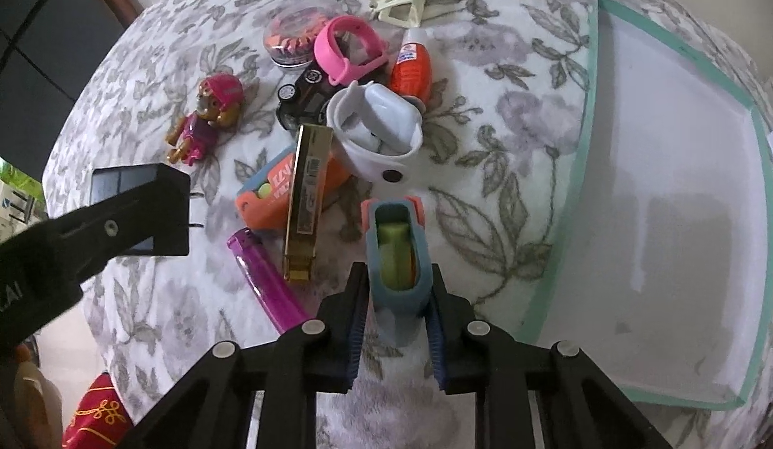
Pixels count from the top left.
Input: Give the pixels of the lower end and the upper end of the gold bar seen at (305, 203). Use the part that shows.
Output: (296, 282) and (318, 125)
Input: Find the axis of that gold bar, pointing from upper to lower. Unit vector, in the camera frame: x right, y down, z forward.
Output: (-0.19, 0.95, 0.24)
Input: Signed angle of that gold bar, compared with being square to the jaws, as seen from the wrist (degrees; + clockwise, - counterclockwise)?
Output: 11
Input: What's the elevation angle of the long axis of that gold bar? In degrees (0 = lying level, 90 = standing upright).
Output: 26°.
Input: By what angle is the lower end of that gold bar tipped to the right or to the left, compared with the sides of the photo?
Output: To the left by 8°.
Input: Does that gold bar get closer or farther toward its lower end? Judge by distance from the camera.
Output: Farther.
